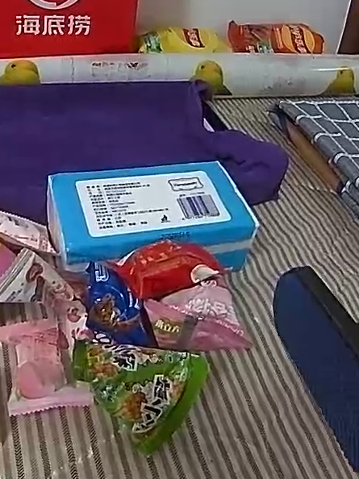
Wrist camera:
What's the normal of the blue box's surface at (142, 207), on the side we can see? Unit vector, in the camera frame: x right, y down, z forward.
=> x=0.18, y=-0.69, z=-0.70
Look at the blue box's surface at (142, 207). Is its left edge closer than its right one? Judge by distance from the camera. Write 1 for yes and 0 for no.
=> 1
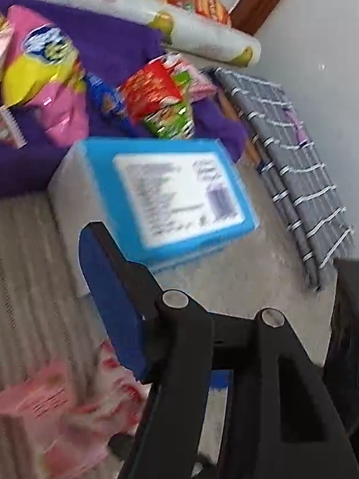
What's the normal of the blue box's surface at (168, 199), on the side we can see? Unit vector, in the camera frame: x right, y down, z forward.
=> x=0.65, y=-0.37, z=-0.66
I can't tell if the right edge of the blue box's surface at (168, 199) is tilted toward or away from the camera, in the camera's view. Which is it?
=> away from the camera
